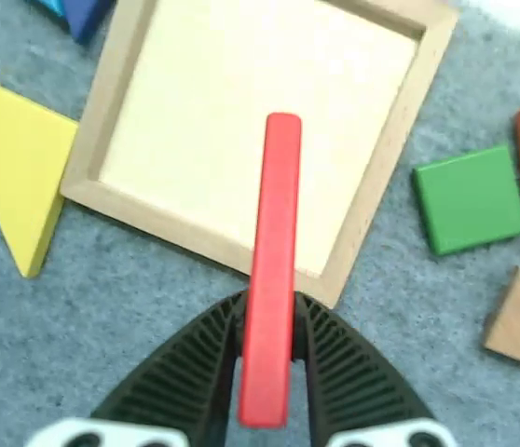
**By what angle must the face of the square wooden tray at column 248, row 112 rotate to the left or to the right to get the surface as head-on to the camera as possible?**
Turn it 9 deg right.

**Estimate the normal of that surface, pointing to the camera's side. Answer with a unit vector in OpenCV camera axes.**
(-0.13, 0.10, -0.99)

